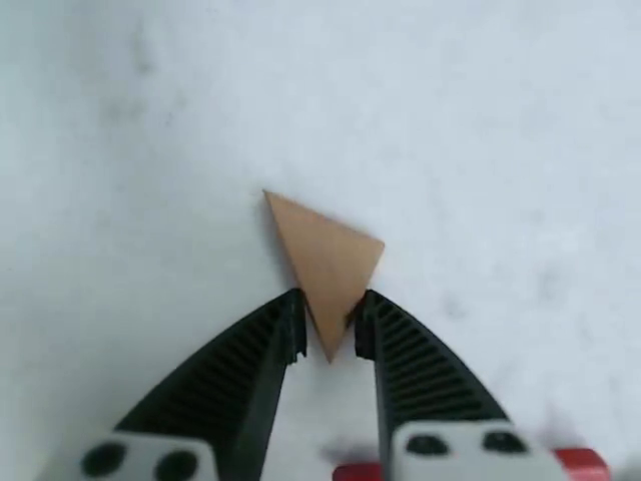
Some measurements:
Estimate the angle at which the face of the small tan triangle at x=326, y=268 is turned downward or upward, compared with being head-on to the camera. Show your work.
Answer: Normal (right, down, forward): (-0.03, 0.05, -1.00)
Result: 6 deg downward.
